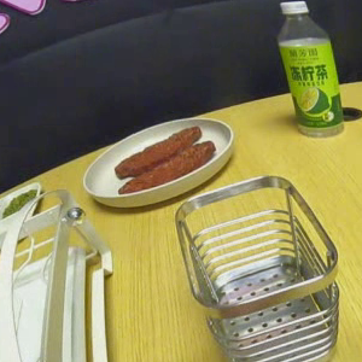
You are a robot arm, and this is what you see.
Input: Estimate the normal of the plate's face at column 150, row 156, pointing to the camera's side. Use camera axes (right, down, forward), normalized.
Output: (-0.37, -0.78, -0.51)
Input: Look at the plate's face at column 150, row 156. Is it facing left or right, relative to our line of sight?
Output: Left.
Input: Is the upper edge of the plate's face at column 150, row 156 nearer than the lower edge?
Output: No.
